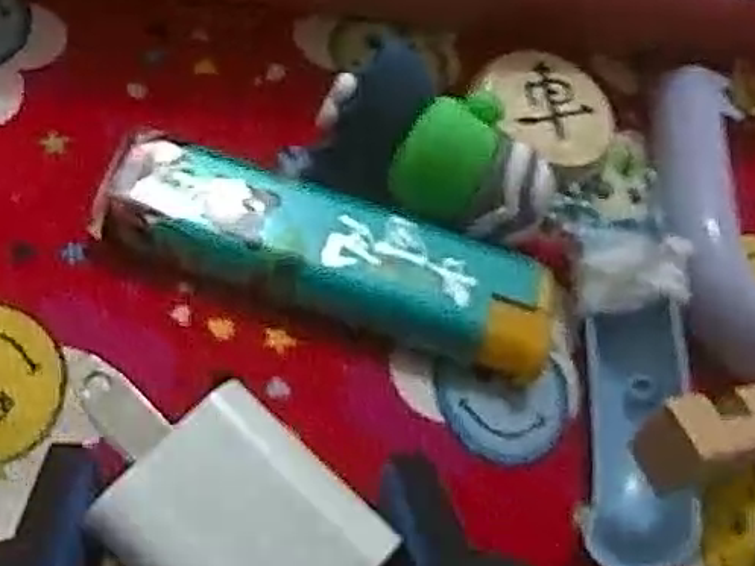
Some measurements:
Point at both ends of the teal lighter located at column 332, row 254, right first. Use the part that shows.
column 557, row 335 and column 106, row 174
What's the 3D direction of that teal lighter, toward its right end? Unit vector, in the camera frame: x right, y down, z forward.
[0.93, 0.33, 0.17]
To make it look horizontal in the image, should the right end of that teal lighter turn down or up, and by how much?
Turn it up by 20 degrees.
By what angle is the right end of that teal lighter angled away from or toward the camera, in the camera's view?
Away by 7 degrees.
